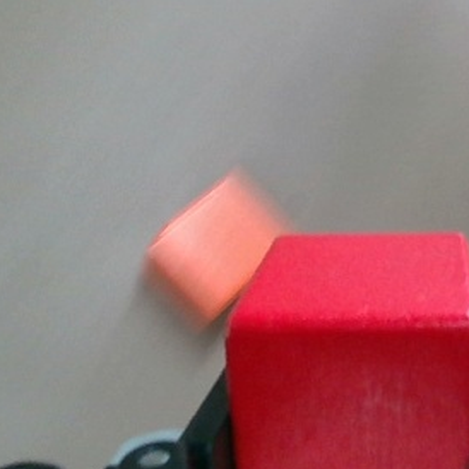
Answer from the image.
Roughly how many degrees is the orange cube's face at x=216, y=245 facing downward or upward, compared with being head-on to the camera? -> upward by 16°
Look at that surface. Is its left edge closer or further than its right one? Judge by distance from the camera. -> closer
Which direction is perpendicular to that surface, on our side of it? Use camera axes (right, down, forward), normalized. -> (0.18, -0.28, -0.94)
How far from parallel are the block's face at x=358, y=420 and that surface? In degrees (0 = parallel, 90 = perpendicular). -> 42°
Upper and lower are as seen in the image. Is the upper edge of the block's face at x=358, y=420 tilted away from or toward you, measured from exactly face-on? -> toward me
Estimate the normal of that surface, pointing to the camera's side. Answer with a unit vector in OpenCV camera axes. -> (-0.27, 0.28, -0.92)
